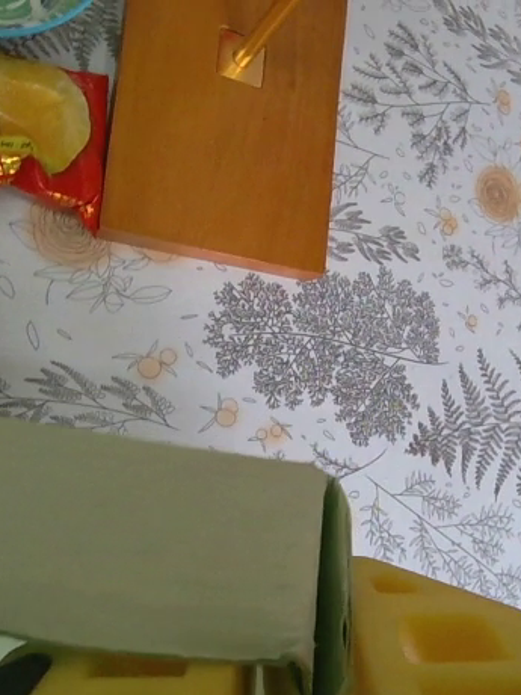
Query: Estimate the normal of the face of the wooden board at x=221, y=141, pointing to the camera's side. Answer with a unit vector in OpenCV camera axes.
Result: [0.40, -0.07, -0.91]
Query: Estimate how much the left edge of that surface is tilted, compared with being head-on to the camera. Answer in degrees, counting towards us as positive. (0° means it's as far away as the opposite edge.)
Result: 22
